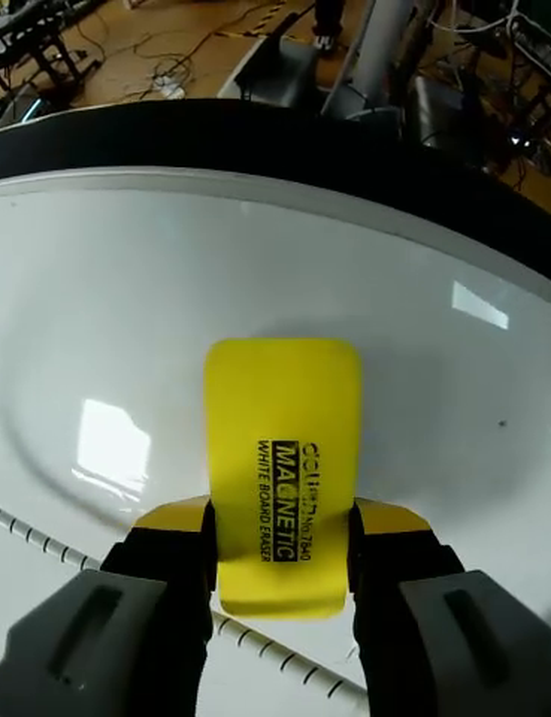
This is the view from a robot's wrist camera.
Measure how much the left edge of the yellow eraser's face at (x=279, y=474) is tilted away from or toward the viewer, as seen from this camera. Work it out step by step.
Normal (right, down, forward): (-0.01, -0.04, -1.00)
Result: 0°
